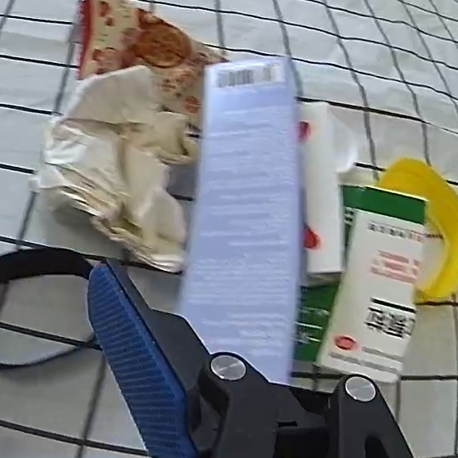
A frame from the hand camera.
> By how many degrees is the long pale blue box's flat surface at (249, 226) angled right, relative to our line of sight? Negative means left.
-5
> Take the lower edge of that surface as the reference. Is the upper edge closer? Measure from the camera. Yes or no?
no
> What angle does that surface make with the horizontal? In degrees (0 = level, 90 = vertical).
26 degrees
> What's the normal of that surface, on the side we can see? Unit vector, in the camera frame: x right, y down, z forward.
(-0.12, -0.51, -0.86)
